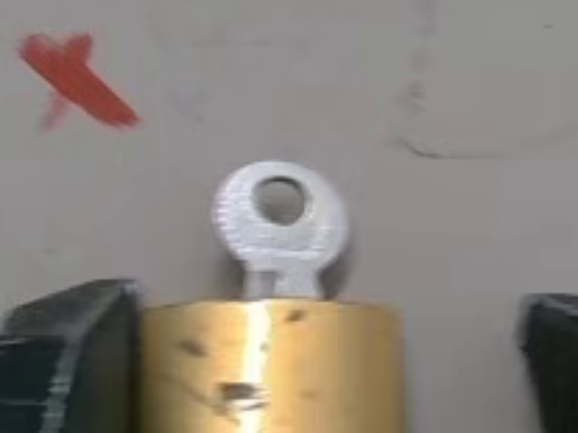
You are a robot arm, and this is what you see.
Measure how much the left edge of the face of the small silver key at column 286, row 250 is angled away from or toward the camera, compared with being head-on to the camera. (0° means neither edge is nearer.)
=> toward by 10 degrees
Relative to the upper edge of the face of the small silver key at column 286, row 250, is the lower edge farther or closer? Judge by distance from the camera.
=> closer
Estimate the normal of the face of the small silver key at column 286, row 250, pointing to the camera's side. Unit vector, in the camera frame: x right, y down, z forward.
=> x=0.15, y=-0.53, z=-0.83
